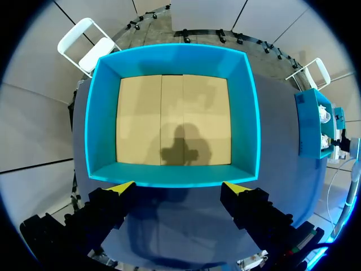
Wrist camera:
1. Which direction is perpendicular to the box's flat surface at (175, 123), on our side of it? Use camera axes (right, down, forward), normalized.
x=0.01, y=-0.02, z=-1.00
